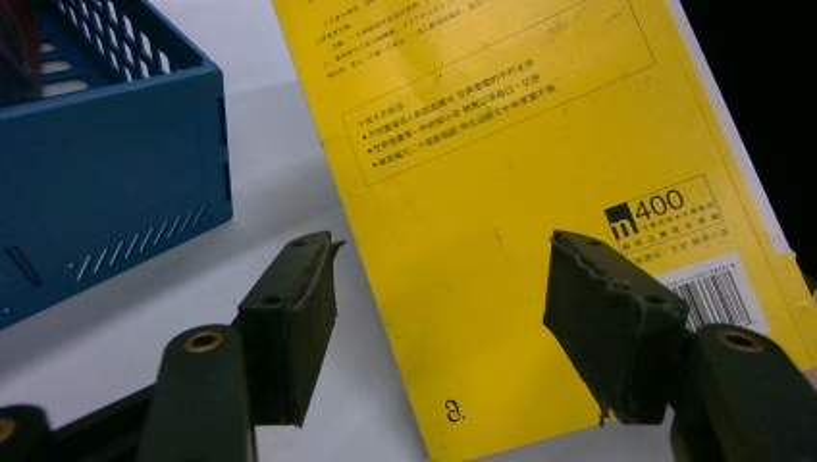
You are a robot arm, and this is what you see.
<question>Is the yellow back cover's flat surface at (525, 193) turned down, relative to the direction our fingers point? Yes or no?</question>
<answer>no</answer>
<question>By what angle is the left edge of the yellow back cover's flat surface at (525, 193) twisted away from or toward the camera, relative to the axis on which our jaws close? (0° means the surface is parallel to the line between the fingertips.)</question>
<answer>away by 13°</answer>
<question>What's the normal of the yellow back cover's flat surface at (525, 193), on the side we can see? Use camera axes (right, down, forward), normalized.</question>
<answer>[-0.23, -0.04, -0.97]</answer>
